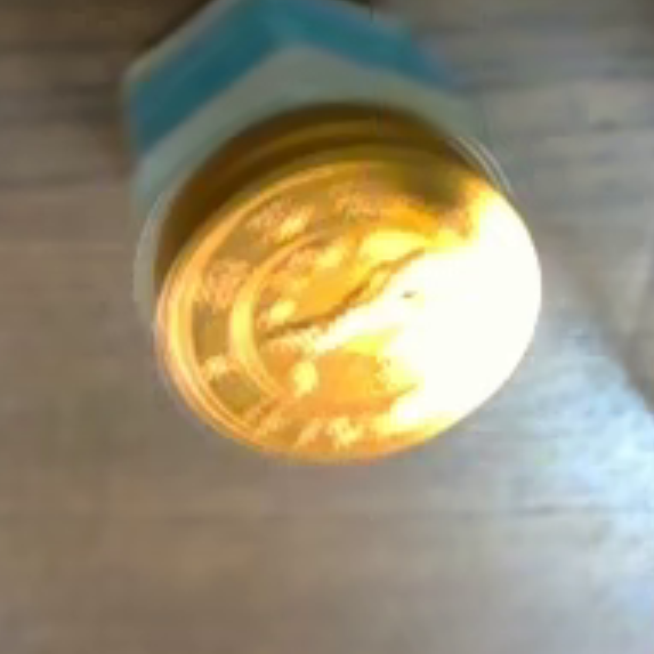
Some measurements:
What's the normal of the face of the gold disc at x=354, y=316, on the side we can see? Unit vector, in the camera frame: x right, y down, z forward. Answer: x=0.20, y=0.56, z=-0.80
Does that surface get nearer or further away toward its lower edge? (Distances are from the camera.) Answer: further away
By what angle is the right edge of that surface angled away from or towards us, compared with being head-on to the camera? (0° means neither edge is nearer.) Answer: away by 15 degrees
